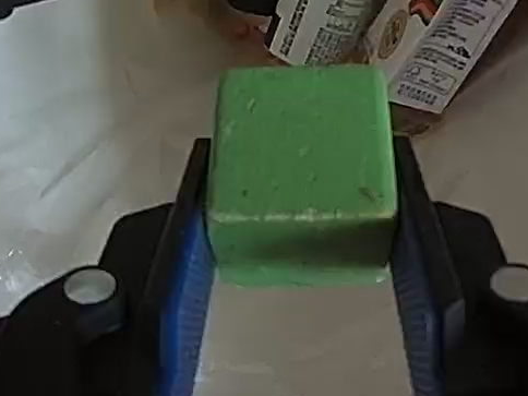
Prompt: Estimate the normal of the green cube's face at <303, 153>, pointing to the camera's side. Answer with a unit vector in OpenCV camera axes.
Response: [-0.01, -0.27, -0.96]

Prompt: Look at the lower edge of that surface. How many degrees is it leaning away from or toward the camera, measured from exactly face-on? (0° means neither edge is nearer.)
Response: 19 degrees toward

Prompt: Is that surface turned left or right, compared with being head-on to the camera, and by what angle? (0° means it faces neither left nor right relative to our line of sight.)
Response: 3 degrees right

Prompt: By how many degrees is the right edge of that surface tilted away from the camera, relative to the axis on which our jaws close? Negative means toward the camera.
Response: 2

